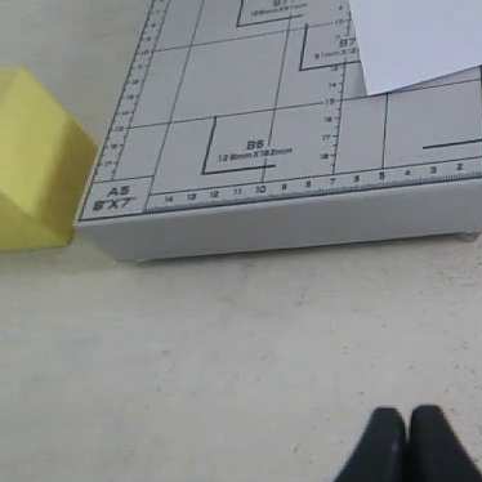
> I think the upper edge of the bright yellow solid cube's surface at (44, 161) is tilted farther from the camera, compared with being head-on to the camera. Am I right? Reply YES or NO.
YES
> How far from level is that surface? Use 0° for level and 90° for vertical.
87 degrees
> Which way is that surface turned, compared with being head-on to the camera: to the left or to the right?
right
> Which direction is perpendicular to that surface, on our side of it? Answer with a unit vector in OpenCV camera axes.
x=0.86, y=-0.10, z=-0.50
